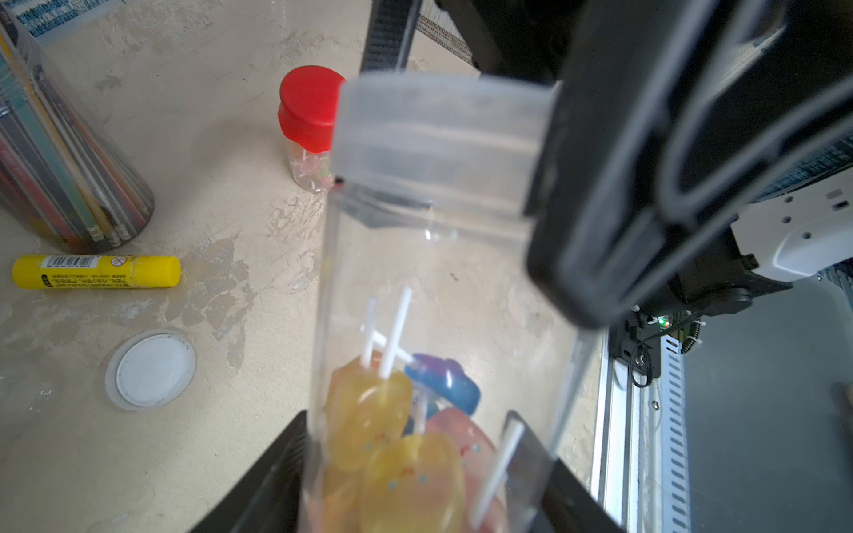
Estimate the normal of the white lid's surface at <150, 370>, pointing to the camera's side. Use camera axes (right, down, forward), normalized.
[0.31, -0.35, -0.88]
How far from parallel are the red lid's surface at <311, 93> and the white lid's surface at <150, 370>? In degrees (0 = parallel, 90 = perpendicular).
3°
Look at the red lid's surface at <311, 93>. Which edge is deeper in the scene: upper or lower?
the upper edge
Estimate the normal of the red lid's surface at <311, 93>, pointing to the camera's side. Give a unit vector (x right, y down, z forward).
[0.30, -0.31, -0.90]
